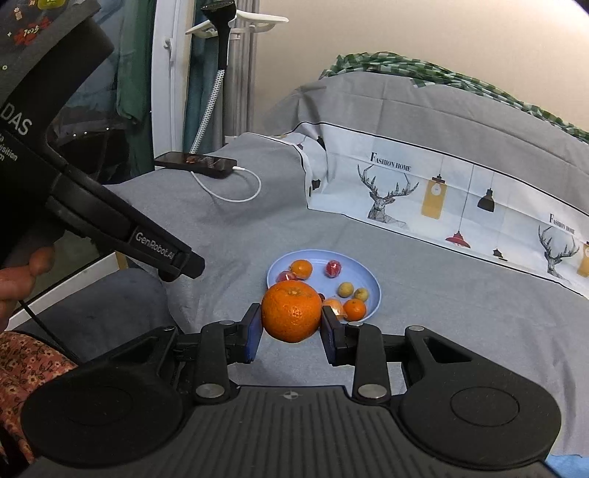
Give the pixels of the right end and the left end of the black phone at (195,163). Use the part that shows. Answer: (236,170) and (155,157)
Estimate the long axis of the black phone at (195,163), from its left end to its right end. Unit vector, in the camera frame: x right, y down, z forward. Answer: x=0.97, y=0.23, z=-0.03
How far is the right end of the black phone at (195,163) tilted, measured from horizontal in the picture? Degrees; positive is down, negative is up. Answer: 9
